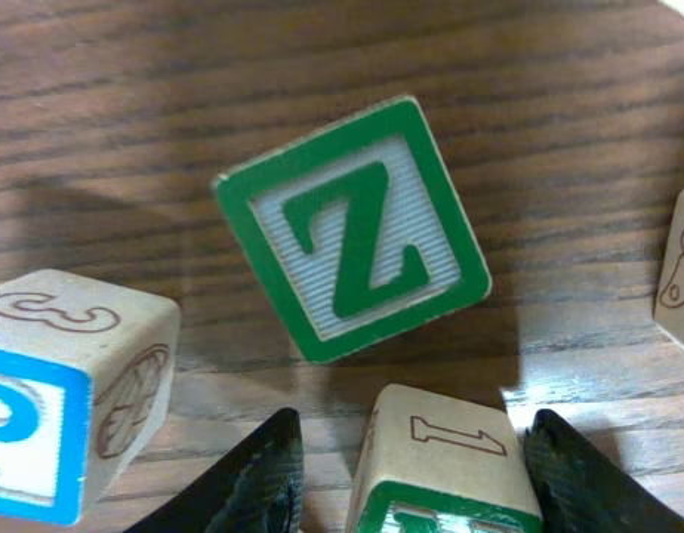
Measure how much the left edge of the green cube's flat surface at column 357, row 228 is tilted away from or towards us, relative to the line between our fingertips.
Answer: 0 degrees
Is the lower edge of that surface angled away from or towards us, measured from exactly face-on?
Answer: away
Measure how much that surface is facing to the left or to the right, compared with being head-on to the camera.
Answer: 6 degrees left
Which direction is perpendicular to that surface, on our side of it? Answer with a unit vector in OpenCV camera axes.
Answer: [-0.13, 0.27, -0.95]
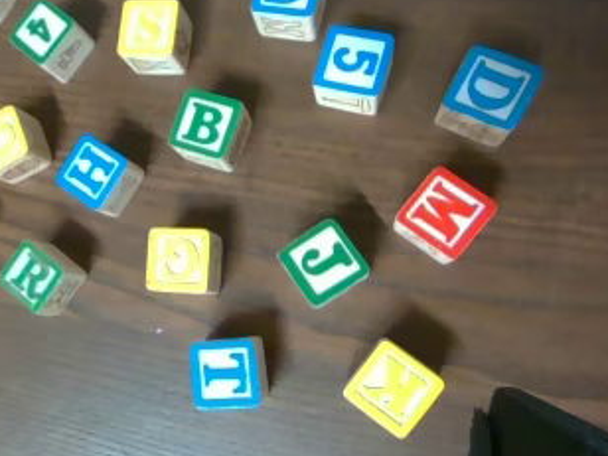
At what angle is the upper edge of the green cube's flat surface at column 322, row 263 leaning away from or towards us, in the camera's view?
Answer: 2 degrees away
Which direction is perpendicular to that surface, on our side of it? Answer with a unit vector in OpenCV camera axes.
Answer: [-0.10, -0.10, -0.99]
